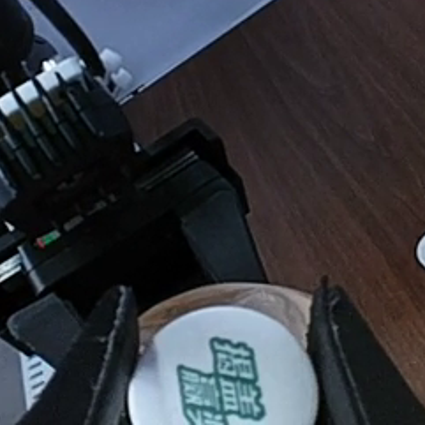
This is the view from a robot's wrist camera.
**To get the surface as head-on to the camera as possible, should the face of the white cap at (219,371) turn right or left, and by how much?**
turn it left by 1 degree

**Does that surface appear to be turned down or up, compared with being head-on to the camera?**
up

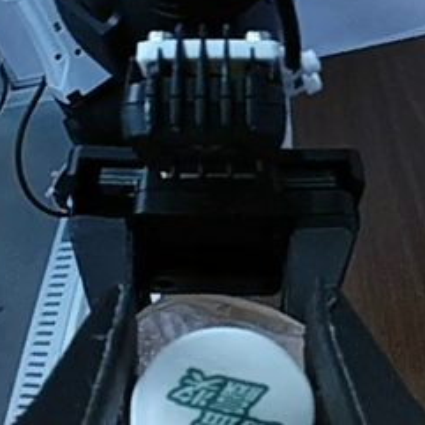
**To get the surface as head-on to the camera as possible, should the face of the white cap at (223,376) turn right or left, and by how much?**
turn it right by 1 degree

